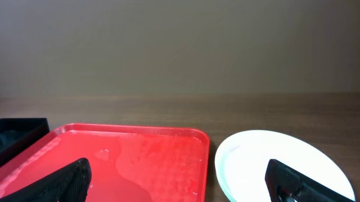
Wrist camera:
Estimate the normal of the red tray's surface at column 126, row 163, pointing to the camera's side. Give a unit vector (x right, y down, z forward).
(-0.10, -0.89, -0.44)
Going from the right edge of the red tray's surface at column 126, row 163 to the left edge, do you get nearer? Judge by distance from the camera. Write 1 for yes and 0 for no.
0
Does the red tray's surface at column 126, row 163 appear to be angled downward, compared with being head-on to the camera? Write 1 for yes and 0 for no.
0
